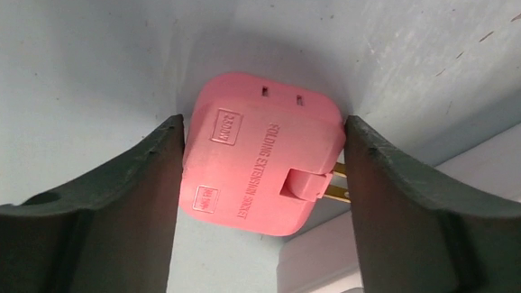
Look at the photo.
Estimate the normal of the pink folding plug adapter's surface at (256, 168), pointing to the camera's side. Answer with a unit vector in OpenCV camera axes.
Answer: x=0.02, y=0.58, z=-0.82
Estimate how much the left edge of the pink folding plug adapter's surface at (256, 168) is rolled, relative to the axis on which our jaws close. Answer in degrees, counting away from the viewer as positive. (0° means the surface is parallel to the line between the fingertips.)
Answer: -3
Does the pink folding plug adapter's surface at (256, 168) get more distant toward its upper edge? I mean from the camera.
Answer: No.
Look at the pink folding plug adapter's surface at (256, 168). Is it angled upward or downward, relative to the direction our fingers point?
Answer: Up.
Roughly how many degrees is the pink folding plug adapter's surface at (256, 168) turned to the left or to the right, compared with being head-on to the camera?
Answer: Right by 1 degree.
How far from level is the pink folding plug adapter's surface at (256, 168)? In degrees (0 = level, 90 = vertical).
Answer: 7 degrees.
